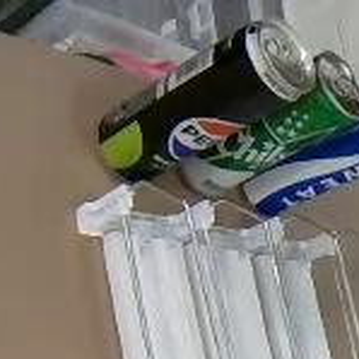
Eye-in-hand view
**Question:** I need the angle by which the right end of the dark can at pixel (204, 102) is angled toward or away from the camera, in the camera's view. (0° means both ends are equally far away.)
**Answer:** Toward by 31 deg

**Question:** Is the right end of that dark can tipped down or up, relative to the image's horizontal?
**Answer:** Up

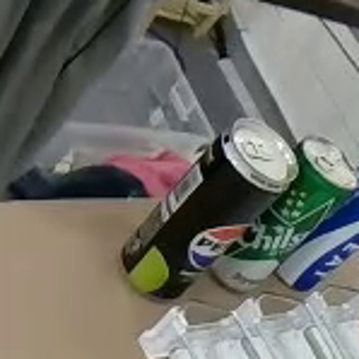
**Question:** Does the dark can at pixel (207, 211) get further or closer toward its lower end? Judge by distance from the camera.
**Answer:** Further

